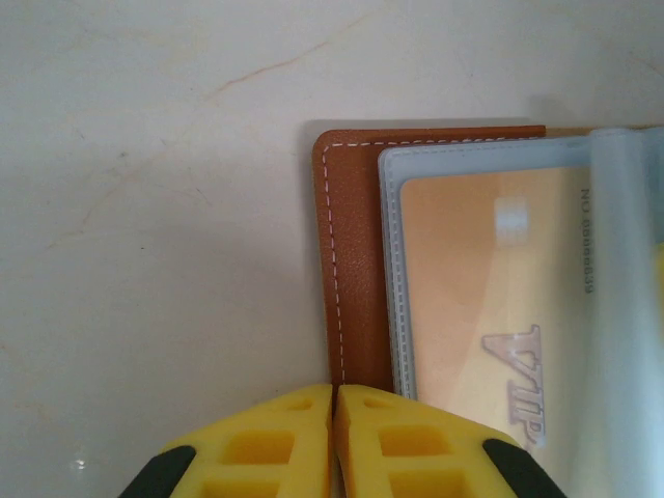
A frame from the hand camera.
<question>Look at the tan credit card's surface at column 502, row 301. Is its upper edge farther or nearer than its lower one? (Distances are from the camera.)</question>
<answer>Nearer.</answer>
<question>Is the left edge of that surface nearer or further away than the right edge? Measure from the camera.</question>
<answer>Nearer.</answer>
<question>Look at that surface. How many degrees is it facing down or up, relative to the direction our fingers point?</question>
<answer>21 degrees up.</answer>
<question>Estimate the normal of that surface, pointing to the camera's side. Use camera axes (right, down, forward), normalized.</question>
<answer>x=0.25, y=0.08, z=-0.97</answer>
